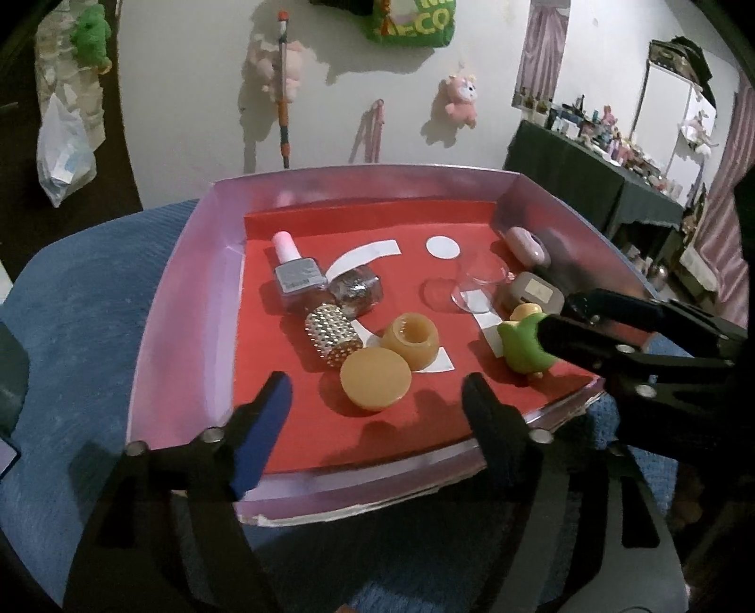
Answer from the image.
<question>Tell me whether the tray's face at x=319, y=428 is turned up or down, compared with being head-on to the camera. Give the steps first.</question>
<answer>Normal (right, down, forward): (0.10, -0.68, -0.73)
Result: Up</answer>
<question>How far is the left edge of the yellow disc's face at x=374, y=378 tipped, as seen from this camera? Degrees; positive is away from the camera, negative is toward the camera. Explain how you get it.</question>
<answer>Normal (right, down, forward): (0.11, -0.64, -0.76)
Result: -7</answer>
